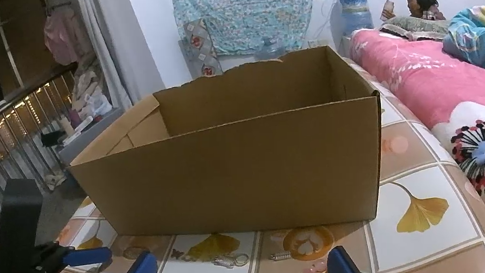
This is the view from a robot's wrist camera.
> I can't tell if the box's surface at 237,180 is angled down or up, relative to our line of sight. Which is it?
Down.
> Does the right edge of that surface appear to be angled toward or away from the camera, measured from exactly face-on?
Toward.
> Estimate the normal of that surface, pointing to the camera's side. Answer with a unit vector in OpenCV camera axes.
(-0.16, 0.53, -0.83)
